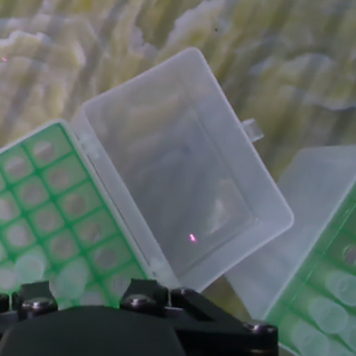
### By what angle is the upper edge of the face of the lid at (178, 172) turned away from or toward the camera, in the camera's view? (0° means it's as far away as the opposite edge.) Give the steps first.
Normal (right, down, forward): [0.13, 0.05, -0.99]
Result: toward by 2°

